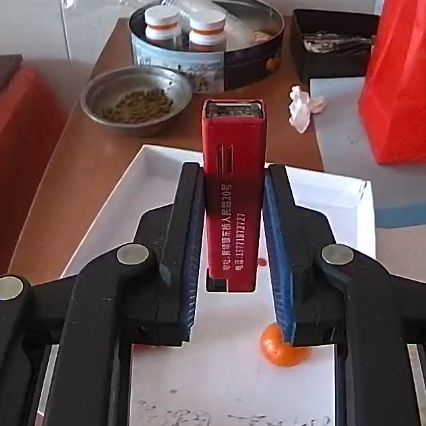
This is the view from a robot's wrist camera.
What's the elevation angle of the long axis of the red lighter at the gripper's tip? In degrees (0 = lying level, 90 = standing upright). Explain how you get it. Ends: upper 234,99; lower 231,293
Axis, lower to upper (right, down, forward): (-0.01, -0.82, -0.57)
Up: (0.00, -0.64, -0.77)
Result: 75 deg.
